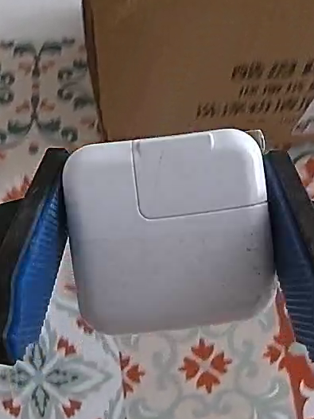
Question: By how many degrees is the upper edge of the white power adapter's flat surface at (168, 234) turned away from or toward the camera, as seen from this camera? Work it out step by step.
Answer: Normal (right, down, forward): x=-0.03, y=0.09, z=-1.00
Result: toward by 8°

